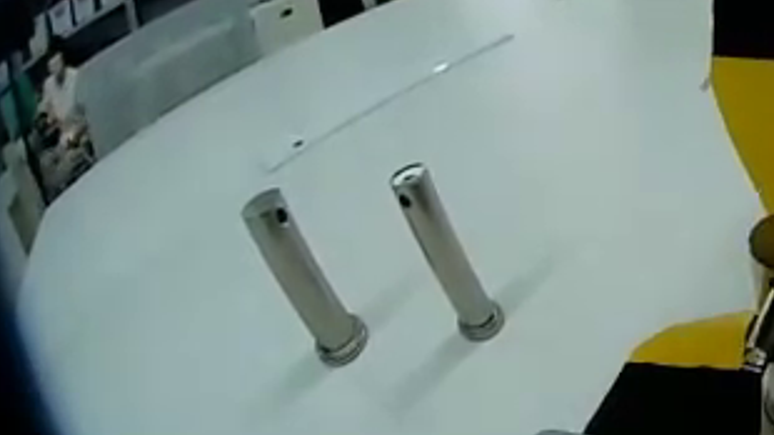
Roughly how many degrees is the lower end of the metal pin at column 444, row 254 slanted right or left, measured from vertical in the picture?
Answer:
27° right.
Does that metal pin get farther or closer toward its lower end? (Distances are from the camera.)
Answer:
Farther.
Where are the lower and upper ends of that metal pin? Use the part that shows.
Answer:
column 490, row 337 and column 404, row 168
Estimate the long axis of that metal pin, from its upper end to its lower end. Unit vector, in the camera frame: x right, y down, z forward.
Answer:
[0.41, 0.80, 0.44]
